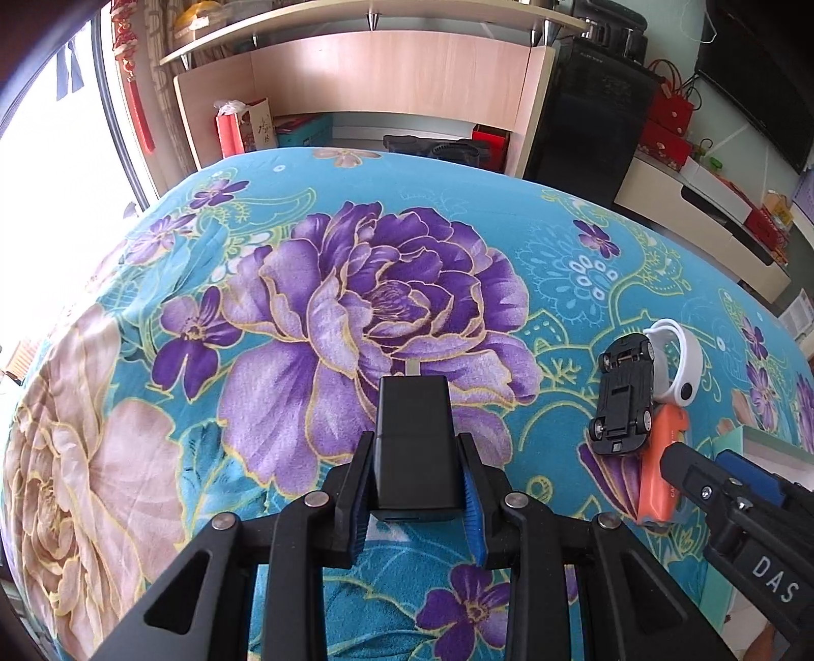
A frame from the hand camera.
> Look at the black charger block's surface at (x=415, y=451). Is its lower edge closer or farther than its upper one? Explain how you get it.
Normal (right, down, forward): x=-0.02, y=-0.76, z=-0.65
Result: Closer
